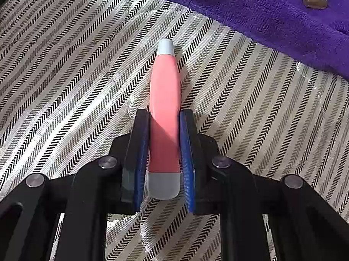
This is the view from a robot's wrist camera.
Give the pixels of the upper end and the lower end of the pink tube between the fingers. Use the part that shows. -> x=165, y=38 and x=163, y=200
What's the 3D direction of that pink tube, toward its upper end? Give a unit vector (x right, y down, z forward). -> (0.00, -0.99, 0.17)
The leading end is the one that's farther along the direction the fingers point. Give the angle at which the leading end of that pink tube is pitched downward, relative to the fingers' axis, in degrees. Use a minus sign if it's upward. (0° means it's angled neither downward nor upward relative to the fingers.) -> -47
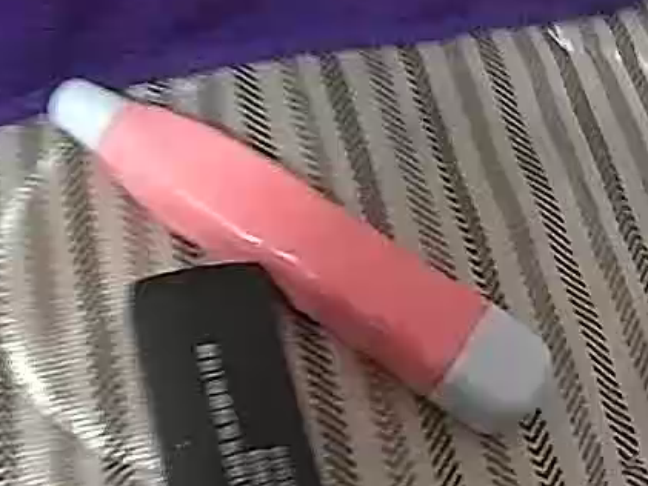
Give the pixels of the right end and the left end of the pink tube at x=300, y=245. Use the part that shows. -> x=538, y=408 and x=56, y=89
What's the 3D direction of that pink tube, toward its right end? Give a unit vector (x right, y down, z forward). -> (0.82, 0.54, -0.17)
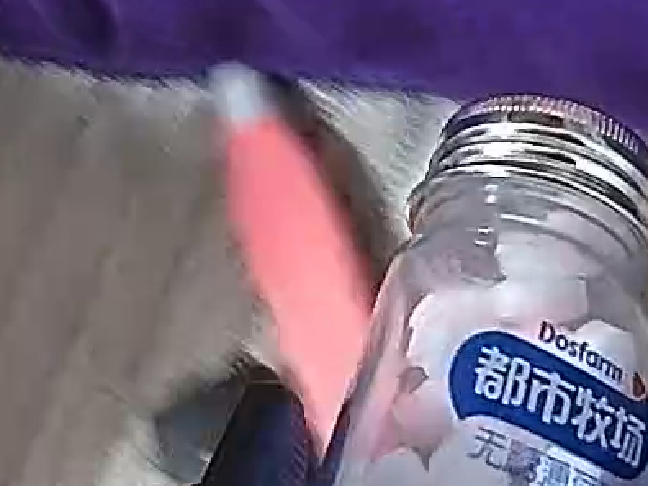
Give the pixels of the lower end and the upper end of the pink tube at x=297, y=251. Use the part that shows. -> x=356, y=435 and x=243, y=66
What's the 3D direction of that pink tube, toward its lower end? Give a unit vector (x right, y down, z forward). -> (0.28, 0.87, -0.41)
